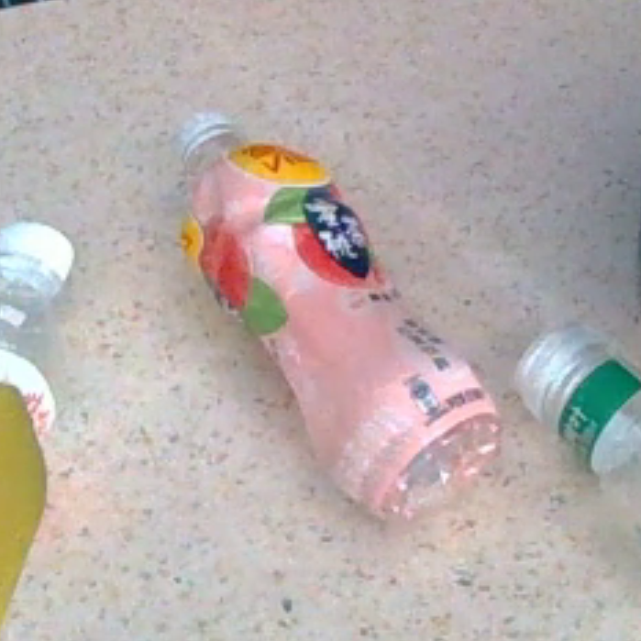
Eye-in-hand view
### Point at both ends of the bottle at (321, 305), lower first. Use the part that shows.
(445, 502) and (201, 114)

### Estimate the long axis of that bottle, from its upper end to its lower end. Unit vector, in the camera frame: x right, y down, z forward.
[0.47, 0.73, -0.50]

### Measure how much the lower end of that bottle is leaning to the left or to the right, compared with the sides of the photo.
to the right by 32°

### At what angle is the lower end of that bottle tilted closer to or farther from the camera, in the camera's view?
closer to the camera by 32°

